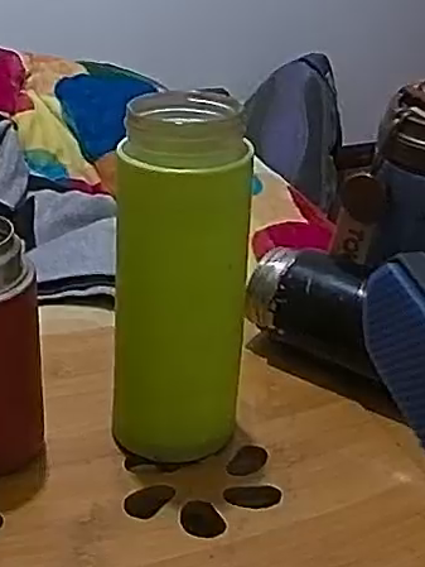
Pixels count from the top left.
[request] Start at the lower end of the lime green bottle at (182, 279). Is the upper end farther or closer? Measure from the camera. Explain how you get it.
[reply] Ends: upper (183, 91); lower (175, 466)
Axis, lower to upper (right, down, forward): x=0.02, y=-0.88, z=-0.47
Result: Closer
